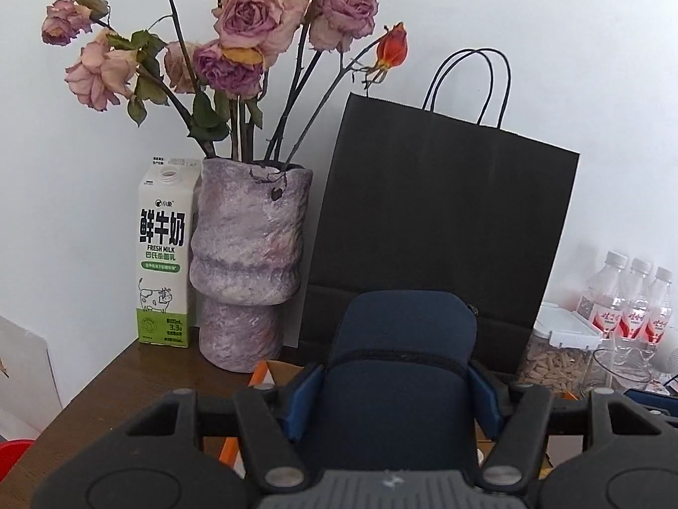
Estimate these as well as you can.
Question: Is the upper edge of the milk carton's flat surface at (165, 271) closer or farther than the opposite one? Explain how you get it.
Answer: Normal (right, down, forward): (0.18, 0.26, -0.95)
Result: closer

